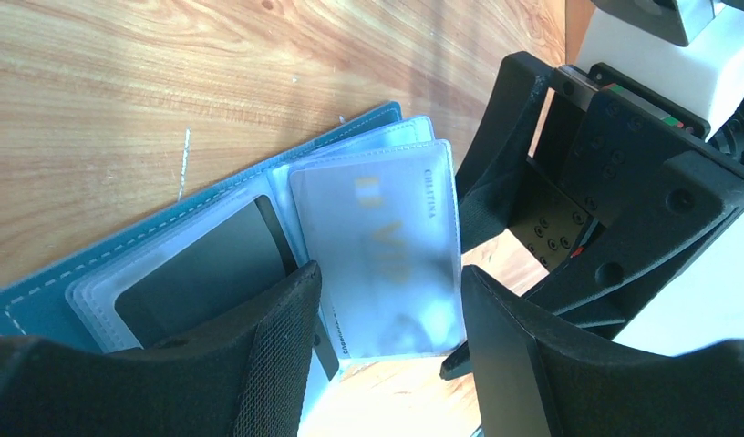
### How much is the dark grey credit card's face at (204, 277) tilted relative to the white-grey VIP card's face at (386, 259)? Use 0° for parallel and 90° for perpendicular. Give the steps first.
Normal (right, down, forward): (0.80, 0.04, -0.60)
Other normal: (-0.09, 0.35, -0.93)
Result: 60 deg.

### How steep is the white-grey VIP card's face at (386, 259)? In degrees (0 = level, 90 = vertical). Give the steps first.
Normal (right, down, forward): (-0.09, 0.35, -0.93)
Up: (0.78, 0.10, -0.61)
Result: 57 deg.

